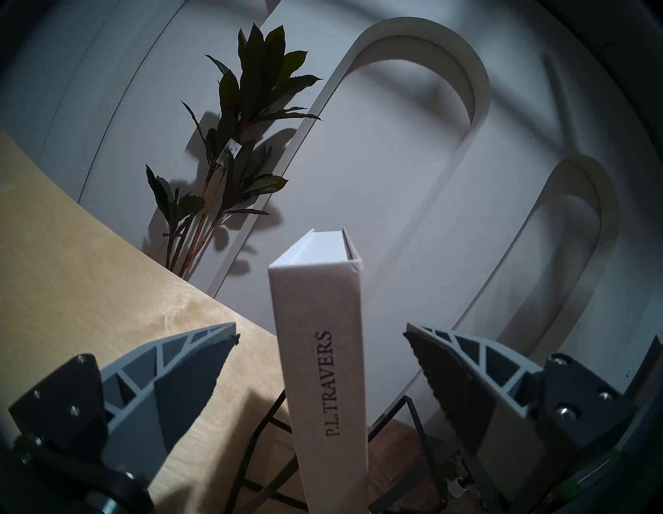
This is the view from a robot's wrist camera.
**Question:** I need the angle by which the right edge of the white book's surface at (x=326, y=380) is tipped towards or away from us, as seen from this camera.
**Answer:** 4 degrees towards

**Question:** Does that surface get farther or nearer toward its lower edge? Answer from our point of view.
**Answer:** farther

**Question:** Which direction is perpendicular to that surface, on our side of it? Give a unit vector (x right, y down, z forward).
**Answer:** (-0.03, 0.18, -0.98)

